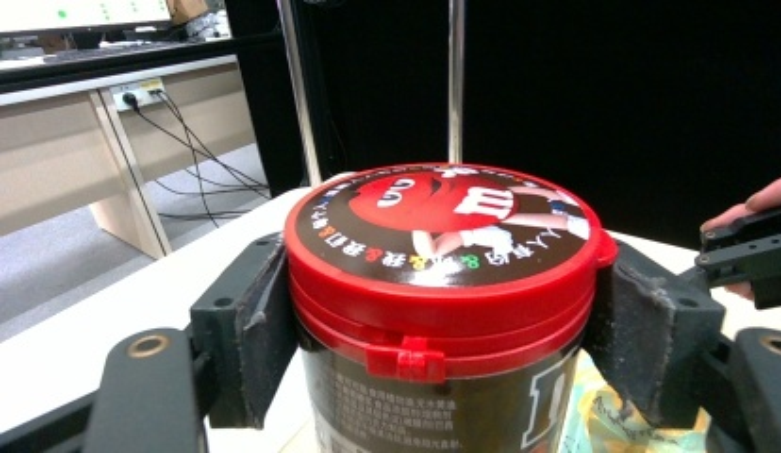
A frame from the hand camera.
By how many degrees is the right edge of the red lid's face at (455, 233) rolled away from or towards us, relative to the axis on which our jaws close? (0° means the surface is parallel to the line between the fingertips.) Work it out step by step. Normal (right, down, forward): (-0.03, -0.87, -0.50)
Line between the fingertips: (1.00, 0.00, -0.02)
Result: Towards us by 1 deg
